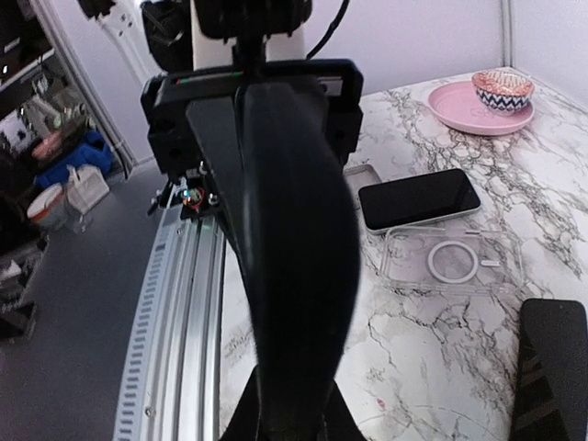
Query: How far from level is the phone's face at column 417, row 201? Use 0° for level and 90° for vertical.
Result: 8 deg
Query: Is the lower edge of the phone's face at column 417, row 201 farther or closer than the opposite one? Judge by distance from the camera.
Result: closer
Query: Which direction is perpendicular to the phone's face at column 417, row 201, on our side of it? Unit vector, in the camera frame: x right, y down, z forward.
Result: [-0.24, -0.60, -0.76]
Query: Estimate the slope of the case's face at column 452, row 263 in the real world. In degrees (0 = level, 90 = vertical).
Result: 0 deg
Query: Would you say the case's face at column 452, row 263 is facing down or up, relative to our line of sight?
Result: up
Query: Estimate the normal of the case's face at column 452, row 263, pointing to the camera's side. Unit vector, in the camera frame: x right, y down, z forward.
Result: [-0.27, -0.71, -0.65]
